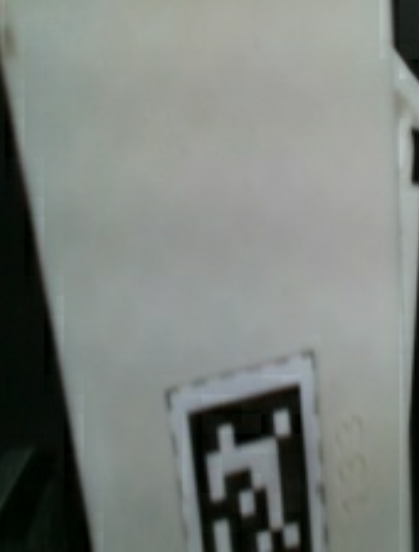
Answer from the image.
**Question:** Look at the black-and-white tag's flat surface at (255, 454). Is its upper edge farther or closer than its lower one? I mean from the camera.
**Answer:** Closer.

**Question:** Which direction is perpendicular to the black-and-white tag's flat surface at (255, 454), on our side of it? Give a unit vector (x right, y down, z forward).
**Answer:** (-0.07, 0.26, -0.96)

